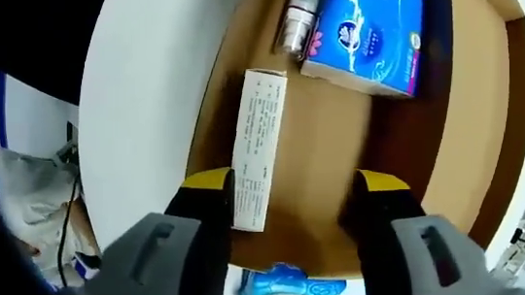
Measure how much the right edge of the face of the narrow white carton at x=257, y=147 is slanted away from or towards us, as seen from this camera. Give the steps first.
Normal (right, down, forward): x=-0.03, y=0.16, z=-0.99
Result: 3 degrees towards.
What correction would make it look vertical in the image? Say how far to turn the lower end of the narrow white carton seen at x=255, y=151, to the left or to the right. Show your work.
Ends: lower x=248, y=231; upper x=265, y=70
Result: Turn it 6 degrees right.
